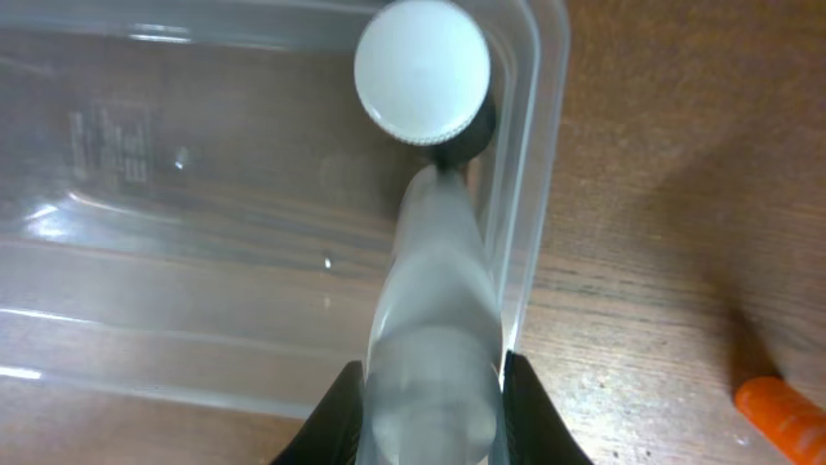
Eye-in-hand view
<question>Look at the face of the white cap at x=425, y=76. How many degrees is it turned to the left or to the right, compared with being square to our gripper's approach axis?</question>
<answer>right by 1 deg</answer>
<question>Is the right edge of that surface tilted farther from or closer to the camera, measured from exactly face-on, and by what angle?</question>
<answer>farther by 2 deg</answer>
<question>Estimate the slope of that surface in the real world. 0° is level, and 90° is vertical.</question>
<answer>8 deg</answer>
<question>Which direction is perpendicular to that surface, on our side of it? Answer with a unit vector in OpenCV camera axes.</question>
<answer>[0.01, 0.35, -0.94]</answer>
